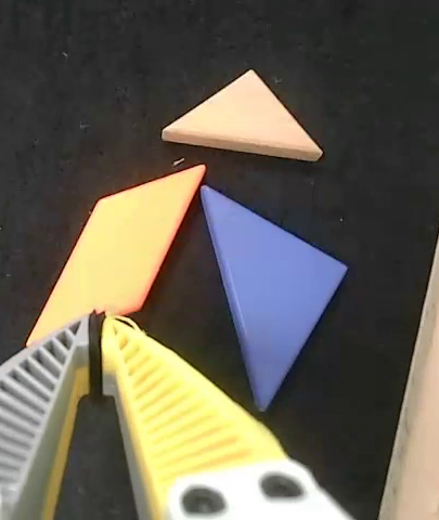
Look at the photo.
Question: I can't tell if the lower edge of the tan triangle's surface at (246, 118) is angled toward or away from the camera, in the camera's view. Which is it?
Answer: Toward the camera.

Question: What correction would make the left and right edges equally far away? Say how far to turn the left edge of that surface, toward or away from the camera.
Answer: Turn it 7° away from the camera.

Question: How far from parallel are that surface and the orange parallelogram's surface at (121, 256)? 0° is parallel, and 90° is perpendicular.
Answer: 5°.

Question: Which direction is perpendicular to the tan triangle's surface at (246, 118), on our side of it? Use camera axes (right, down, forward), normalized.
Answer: (0.07, -0.13, -0.99)

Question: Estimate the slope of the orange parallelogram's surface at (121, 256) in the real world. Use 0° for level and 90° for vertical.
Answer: 1°.

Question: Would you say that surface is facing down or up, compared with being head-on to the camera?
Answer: Up.

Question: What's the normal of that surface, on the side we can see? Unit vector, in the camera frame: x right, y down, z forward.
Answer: (0.13, -0.19, -0.97)

